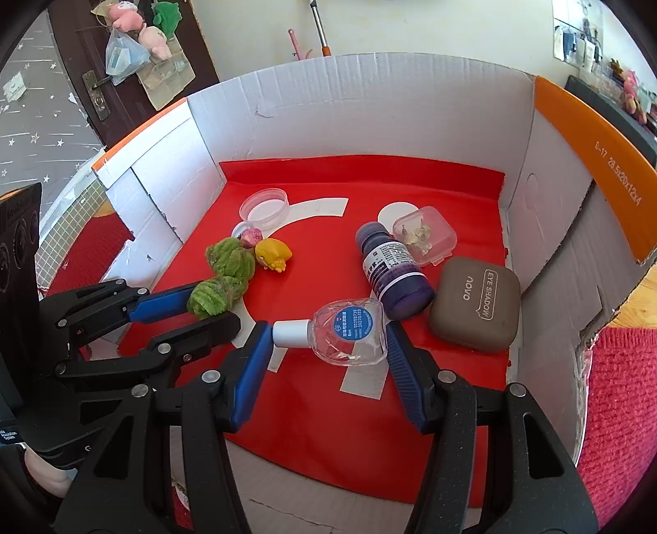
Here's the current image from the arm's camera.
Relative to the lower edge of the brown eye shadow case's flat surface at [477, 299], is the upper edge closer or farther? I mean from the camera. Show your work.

Normal (right, down, forward): [-0.20, -0.57, -0.80]
Result: farther

